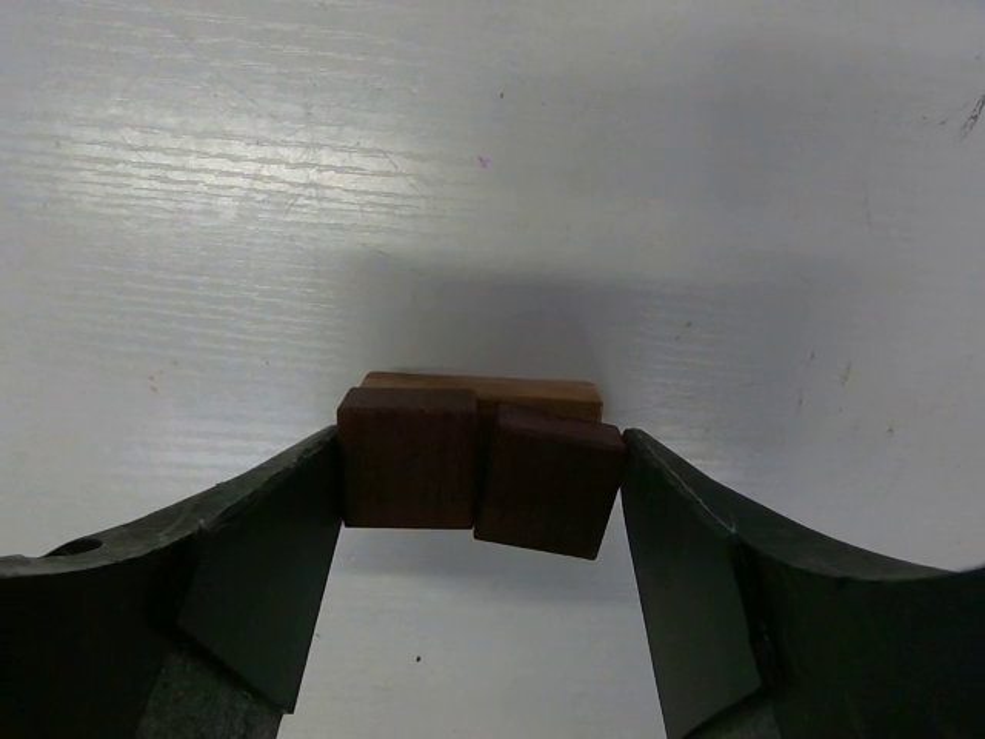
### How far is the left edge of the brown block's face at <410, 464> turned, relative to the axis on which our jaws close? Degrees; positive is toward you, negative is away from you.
5

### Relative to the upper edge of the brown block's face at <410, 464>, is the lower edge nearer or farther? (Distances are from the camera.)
Farther.

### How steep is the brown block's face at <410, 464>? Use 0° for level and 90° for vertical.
4°.

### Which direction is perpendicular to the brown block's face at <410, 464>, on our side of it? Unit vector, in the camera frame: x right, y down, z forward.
x=0.06, y=0.35, z=-0.93

